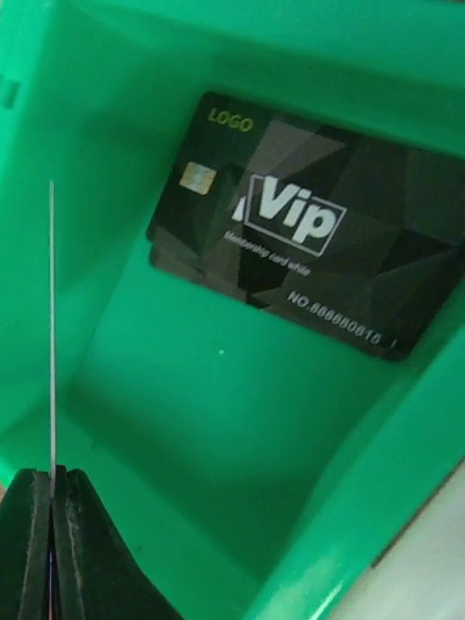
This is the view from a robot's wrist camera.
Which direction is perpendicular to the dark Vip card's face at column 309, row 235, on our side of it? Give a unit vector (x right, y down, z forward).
(-0.38, 0.08, -0.92)
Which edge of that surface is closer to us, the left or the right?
Right
